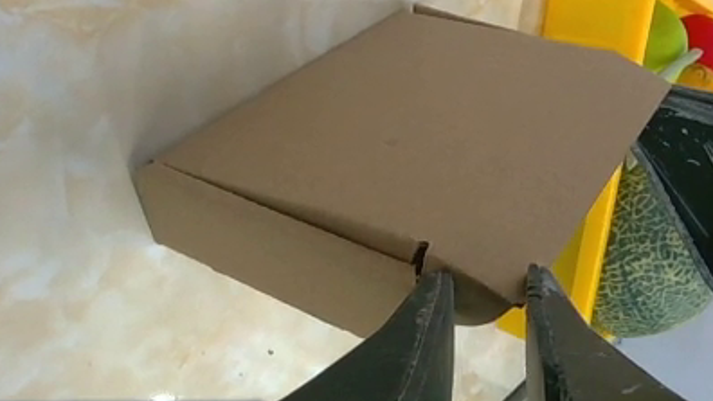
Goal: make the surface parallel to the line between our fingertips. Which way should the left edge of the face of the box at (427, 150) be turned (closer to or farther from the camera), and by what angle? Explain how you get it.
Normal (right, down, forward): (-0.07, -0.82, -0.58)
Line between the fingertips: (0.98, 0.00, -0.20)
Result: turn it farther from the camera by 3 degrees
